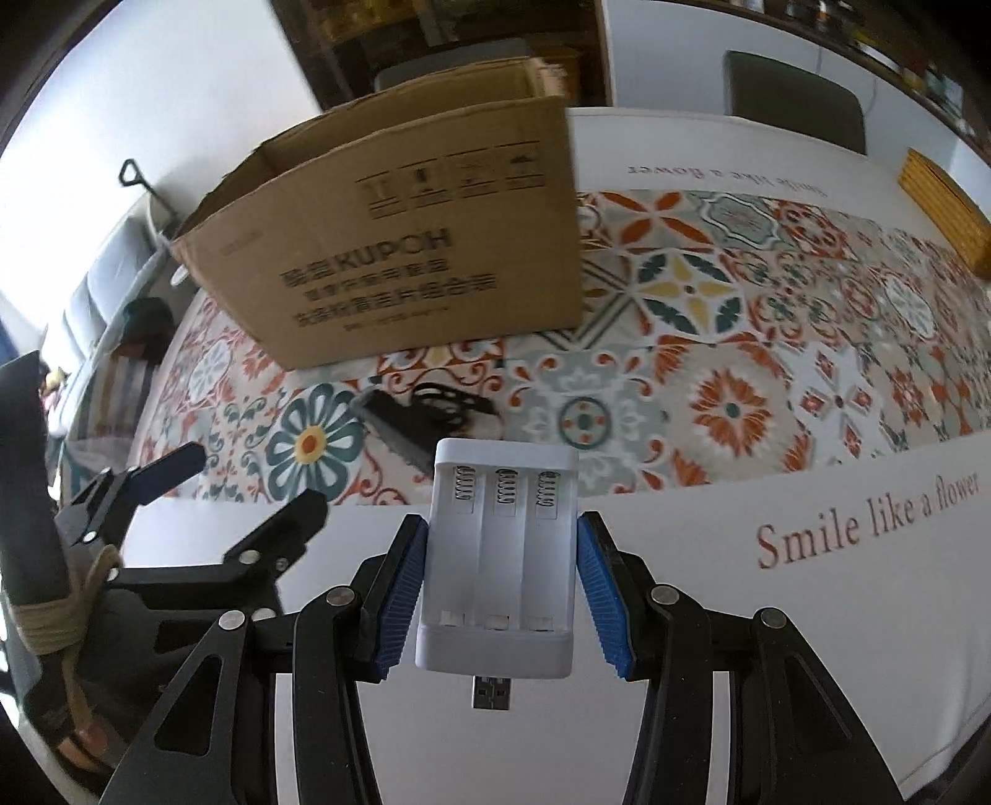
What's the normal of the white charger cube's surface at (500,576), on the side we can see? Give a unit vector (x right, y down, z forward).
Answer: x=-0.01, y=-0.46, z=-0.89
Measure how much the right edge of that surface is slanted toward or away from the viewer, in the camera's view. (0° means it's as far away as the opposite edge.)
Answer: 0 degrees.
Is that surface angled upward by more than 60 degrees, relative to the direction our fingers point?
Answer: No.
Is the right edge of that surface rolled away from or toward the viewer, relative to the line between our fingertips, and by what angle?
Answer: 0 degrees.
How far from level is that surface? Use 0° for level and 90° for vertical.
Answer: 11 degrees.
